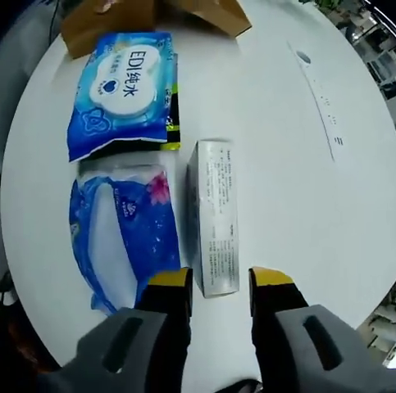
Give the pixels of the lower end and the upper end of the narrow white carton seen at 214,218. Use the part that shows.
218,297 and 210,140

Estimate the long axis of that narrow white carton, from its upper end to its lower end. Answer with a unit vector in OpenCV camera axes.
x=0.04, y=0.99, z=-0.11

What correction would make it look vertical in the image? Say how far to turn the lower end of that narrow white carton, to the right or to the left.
turn it 3 deg left

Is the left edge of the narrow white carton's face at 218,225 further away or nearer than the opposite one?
nearer

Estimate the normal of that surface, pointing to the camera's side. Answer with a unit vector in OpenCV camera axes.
x=0.18, y=-0.09, z=-0.98

